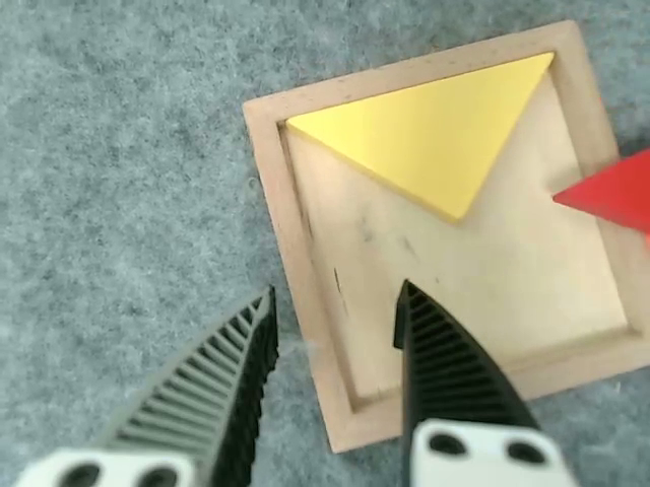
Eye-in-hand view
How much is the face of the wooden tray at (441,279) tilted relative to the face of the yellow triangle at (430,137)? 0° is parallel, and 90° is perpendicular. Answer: 1°
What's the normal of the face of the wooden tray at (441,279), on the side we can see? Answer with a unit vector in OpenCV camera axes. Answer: x=0.02, y=-0.09, z=-1.00
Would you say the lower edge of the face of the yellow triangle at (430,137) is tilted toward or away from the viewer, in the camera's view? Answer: toward
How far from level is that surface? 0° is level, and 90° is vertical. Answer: 1°
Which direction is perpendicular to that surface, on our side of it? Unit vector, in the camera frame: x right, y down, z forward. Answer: x=0.01, y=-0.09, z=-1.00
